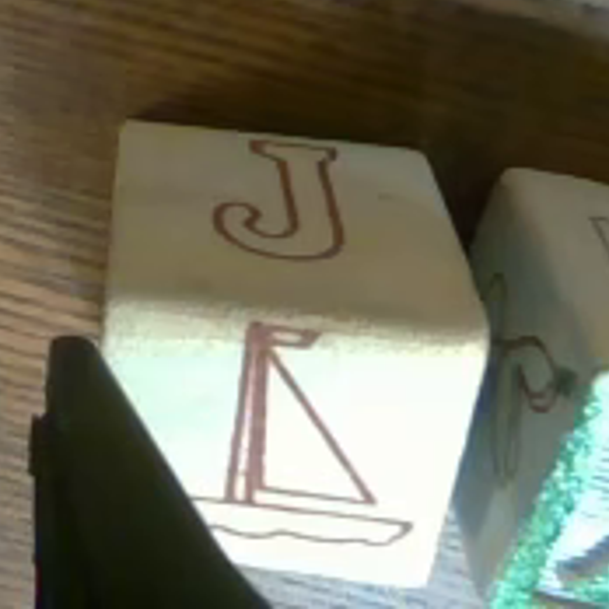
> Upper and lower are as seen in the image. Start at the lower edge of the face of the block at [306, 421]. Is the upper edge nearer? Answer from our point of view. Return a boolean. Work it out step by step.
Normal (right, down, forward): [0.16, 0.59, -0.79]
Result: True
